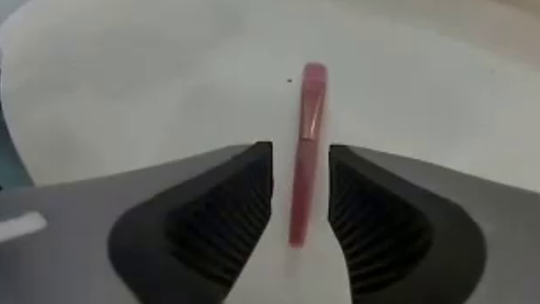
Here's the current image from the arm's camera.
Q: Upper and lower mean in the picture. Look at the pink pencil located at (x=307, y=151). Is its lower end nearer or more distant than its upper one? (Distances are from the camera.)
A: Nearer
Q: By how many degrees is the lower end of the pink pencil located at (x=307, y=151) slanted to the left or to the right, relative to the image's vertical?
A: To the left by 6 deg
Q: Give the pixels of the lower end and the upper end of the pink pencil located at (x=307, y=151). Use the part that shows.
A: (x=296, y=247) and (x=316, y=63)
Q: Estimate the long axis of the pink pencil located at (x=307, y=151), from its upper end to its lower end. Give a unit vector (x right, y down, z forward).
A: (-0.18, 0.93, -0.31)
